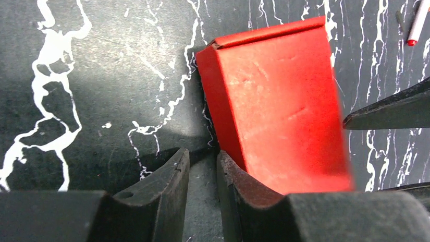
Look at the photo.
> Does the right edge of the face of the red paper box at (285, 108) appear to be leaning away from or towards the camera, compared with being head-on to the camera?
Away from the camera
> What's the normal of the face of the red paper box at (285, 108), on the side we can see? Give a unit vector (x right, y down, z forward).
(0.36, 0.03, -0.93)
